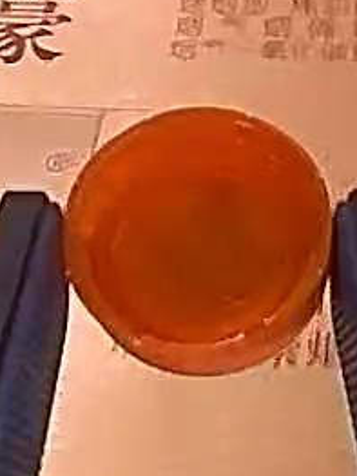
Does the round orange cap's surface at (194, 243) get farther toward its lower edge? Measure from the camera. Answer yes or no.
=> no
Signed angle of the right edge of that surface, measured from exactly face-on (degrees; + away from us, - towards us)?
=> -8
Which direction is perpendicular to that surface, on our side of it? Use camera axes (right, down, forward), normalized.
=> x=-0.15, y=-0.34, z=-0.93
